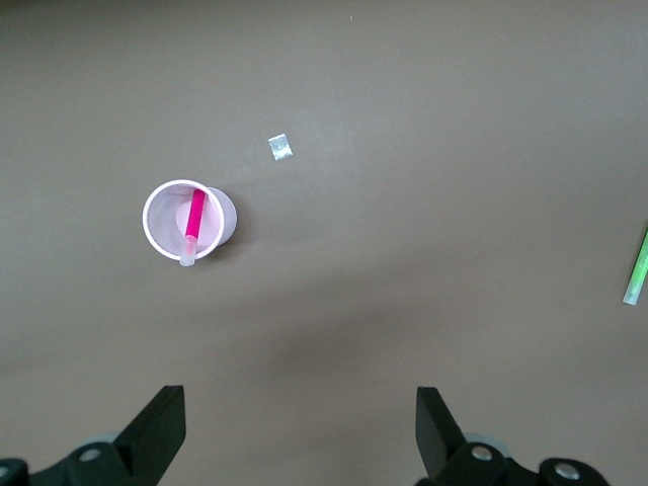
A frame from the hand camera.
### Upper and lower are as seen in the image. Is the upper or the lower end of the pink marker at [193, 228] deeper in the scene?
Upper

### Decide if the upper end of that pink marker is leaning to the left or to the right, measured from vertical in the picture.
Right

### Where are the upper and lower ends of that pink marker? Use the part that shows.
[199, 189] and [186, 266]

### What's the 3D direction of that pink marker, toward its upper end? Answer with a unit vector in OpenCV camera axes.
[0.00, -0.89, 0.46]

